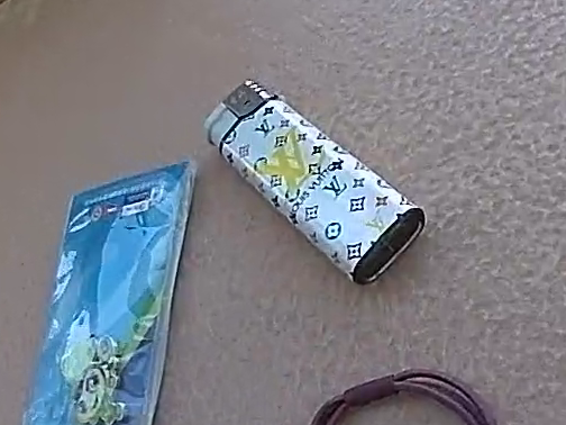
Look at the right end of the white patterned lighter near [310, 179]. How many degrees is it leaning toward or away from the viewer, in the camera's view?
47 degrees toward the viewer.
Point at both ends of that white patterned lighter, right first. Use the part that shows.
[396, 260] and [224, 98]
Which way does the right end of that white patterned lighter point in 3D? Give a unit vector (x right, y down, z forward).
[0.49, 0.51, -0.70]
